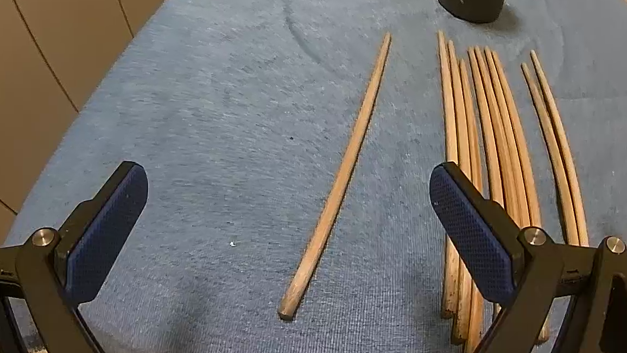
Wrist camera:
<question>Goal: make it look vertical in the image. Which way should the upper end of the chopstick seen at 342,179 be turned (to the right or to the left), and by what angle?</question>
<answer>turn it left by 20°</answer>
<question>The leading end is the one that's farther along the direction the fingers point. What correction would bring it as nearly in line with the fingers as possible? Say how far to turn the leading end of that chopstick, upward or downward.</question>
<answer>turn it down by 25°</answer>
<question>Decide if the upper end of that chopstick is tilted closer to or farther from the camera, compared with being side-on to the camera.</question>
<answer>farther</answer>
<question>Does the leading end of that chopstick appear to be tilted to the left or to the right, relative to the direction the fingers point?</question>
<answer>right</answer>
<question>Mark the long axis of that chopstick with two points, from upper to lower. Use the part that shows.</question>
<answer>389,33 and 283,319</answer>
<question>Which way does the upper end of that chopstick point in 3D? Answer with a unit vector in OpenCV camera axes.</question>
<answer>x=0.34, y=-0.80, z=0.50</answer>
